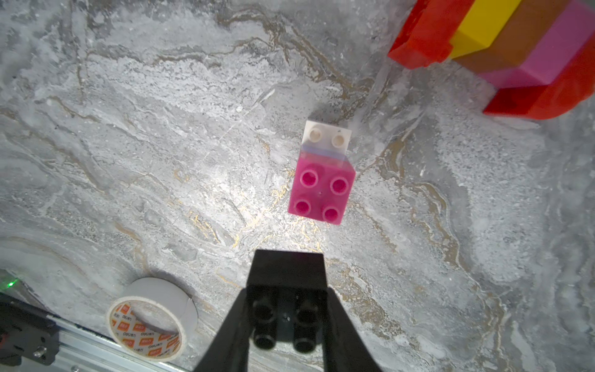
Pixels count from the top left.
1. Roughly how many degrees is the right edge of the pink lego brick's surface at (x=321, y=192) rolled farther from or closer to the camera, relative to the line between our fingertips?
5° closer to the camera
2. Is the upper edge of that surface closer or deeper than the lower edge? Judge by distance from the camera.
closer
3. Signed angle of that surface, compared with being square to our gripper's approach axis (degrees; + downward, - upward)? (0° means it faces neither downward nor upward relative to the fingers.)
-11
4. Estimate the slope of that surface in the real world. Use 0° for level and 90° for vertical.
4°
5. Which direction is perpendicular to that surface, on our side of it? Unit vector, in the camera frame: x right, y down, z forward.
x=-0.05, y=0.28, z=-0.96
